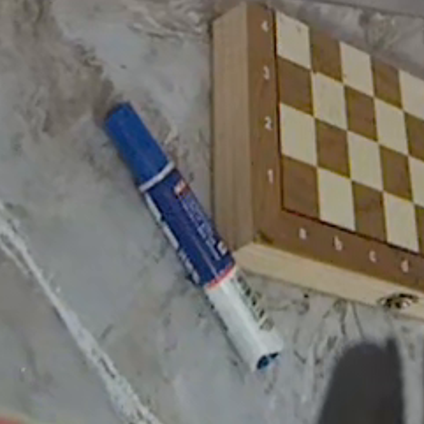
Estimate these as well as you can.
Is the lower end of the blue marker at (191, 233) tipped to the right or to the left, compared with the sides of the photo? right
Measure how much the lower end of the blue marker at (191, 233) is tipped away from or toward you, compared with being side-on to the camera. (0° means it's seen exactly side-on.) 8° away
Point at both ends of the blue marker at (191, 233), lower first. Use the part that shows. (269, 367) and (116, 105)
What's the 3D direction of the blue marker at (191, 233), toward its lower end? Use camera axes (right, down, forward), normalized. (0.56, 0.82, 0.14)
